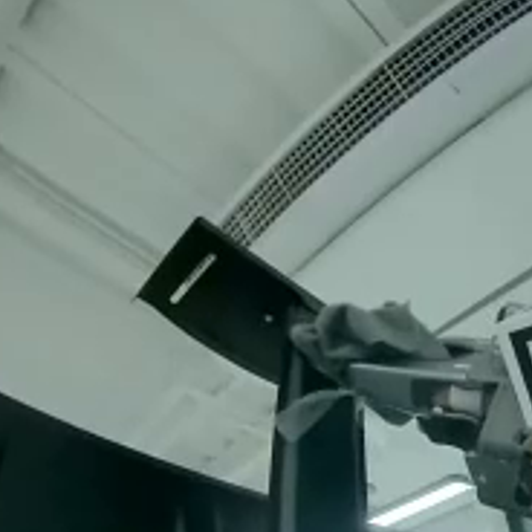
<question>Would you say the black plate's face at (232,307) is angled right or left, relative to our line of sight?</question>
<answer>Left</answer>
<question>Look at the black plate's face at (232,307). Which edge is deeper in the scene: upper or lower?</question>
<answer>The lower edge</answer>
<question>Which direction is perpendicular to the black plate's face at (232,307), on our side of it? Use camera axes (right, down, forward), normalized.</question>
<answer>x=-0.28, y=0.61, z=-0.75</answer>
